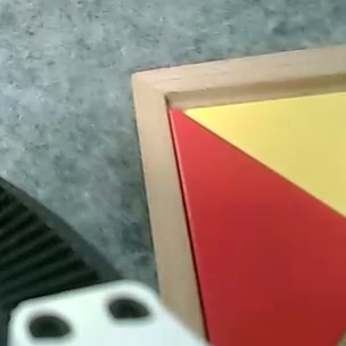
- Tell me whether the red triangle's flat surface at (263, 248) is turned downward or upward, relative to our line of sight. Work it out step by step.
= Normal (right, down, forward): (0.00, -0.31, -0.95)
Result: upward
